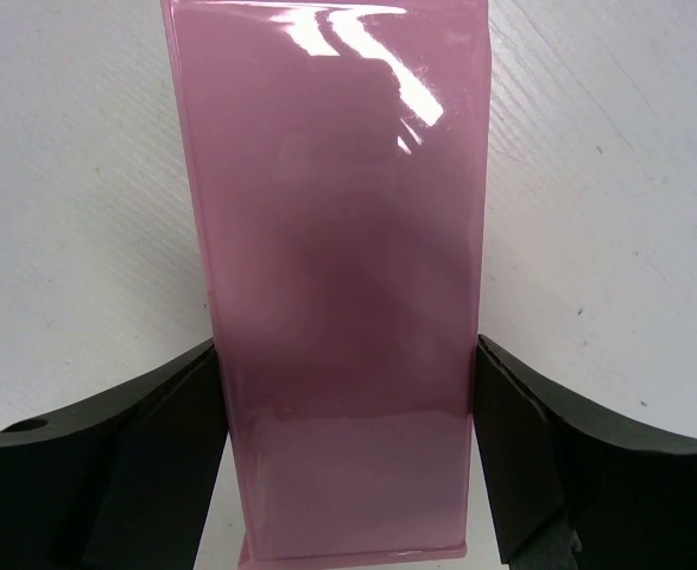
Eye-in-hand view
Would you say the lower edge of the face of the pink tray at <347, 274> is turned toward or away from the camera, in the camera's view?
Away from the camera
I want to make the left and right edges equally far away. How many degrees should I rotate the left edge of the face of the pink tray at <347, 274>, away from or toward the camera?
Turn it 2 degrees away from the camera
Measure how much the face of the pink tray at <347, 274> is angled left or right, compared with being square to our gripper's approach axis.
6 degrees right
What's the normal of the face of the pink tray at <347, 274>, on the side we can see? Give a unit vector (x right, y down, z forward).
(0.03, 0.34, -0.94)
